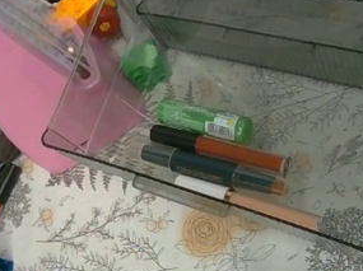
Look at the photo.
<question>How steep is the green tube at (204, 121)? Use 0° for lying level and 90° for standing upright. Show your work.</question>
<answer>Ends: right (252, 132); left (156, 109)
Axis, left to right (right, down, forward): (0.84, 0.21, -0.50)
Up: (-0.38, -0.41, -0.83)
Result: 0 degrees</answer>
